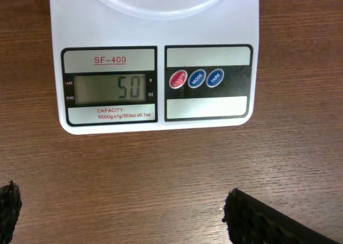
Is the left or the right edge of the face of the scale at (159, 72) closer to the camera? left
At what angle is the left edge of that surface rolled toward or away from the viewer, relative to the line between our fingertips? toward by 6 degrees
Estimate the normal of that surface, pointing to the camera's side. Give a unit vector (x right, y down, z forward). (0.29, 0.18, -0.94)
